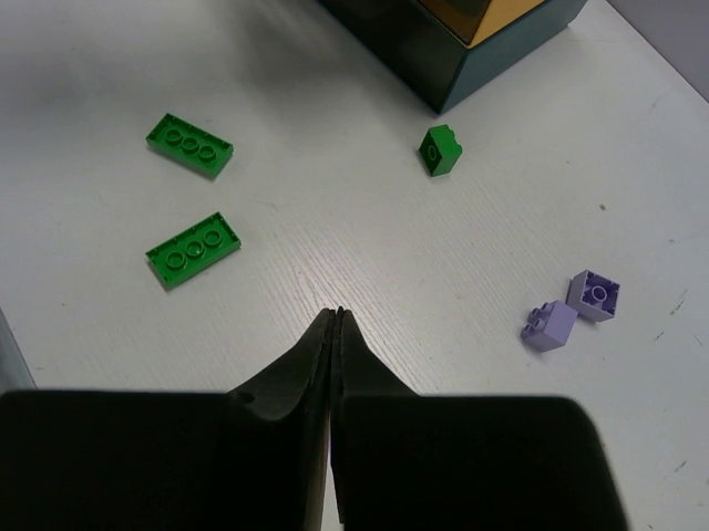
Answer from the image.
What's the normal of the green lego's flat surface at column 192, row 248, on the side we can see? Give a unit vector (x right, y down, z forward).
[0.14, -0.36, -0.92]
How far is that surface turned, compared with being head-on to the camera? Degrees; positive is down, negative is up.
-24
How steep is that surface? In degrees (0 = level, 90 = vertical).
1°
